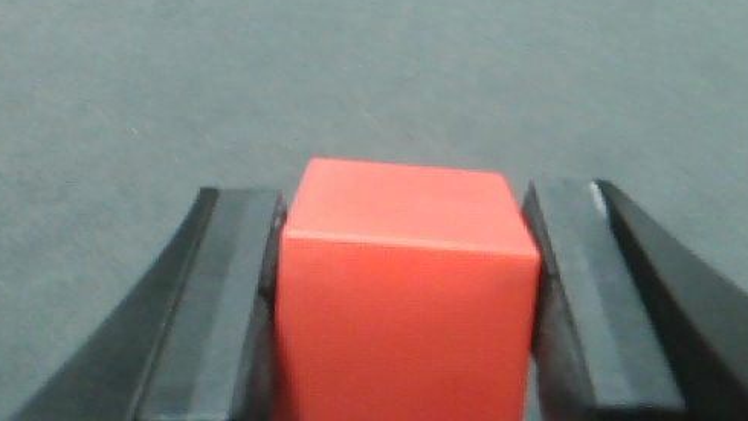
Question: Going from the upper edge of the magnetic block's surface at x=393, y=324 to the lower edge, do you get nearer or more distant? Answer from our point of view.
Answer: more distant

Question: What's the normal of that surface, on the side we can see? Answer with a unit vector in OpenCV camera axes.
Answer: [-0.04, 0.36, -0.93]

